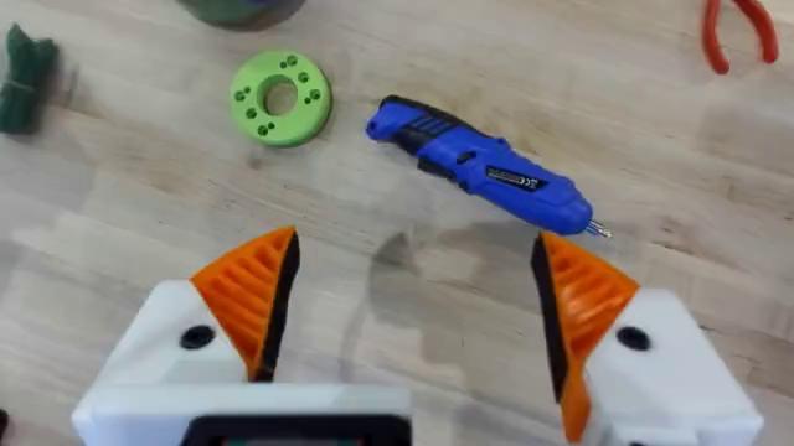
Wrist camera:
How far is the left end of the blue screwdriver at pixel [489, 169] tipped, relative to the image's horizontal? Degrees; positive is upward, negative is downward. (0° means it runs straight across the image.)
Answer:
30
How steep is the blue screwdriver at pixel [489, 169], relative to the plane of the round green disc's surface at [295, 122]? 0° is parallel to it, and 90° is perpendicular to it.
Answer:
3 degrees
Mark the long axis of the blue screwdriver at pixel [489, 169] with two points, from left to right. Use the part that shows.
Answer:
[378, 104] and [608, 239]
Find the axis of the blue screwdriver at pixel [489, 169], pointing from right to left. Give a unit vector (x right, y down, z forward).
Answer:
(-0.84, -0.52, 0.12)
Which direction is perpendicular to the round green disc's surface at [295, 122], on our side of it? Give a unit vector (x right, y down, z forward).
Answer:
(-0.06, -0.03, -1.00)
